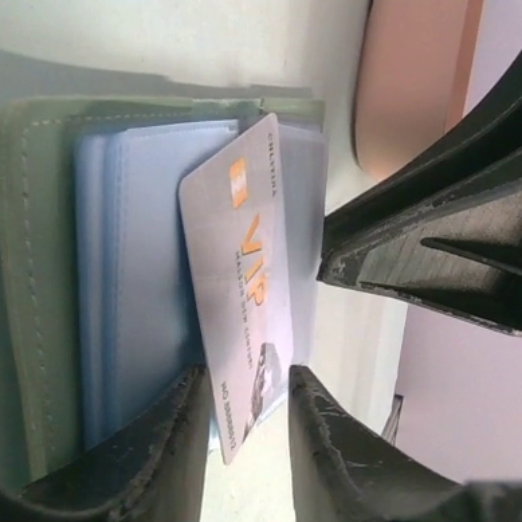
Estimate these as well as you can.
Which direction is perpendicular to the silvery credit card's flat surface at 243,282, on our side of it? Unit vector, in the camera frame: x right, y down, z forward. [0.92, 0.11, -0.38]
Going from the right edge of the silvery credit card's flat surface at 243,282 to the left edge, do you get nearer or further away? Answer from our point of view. nearer
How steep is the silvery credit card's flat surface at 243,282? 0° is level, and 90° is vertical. 3 deg
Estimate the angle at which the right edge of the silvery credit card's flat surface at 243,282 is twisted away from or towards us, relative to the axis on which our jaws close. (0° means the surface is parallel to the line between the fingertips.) 66 deg away from us
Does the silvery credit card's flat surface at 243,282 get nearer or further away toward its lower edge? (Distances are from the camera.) further away
